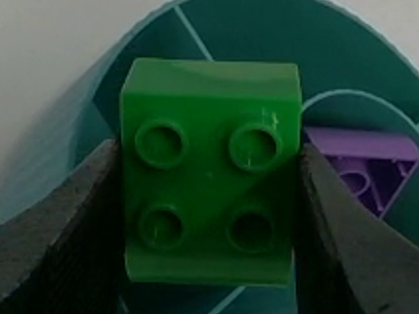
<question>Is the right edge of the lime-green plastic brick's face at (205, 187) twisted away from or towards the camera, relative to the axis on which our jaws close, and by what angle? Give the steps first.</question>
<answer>Normal (right, down, forward): (-0.02, 0.30, -0.95)
Line between the fingertips: (1.00, 0.01, -0.05)
Result: Away by 2°.</answer>
